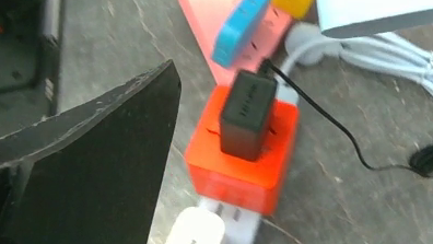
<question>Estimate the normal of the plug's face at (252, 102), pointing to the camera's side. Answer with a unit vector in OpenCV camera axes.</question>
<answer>x=-0.09, y=-0.42, z=-0.90</answer>
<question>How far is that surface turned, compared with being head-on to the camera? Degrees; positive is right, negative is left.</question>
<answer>-2</answer>
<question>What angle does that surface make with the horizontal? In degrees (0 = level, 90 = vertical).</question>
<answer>1°.</answer>
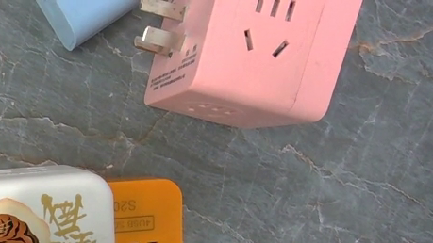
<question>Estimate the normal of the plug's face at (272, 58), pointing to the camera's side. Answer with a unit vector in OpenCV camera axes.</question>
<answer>x=0.46, y=-0.05, z=-0.89</answer>
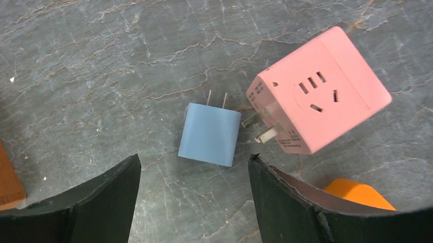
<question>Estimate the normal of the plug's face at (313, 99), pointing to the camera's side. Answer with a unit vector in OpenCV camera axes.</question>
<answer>x=0.02, y=-0.11, z=-0.99</answer>
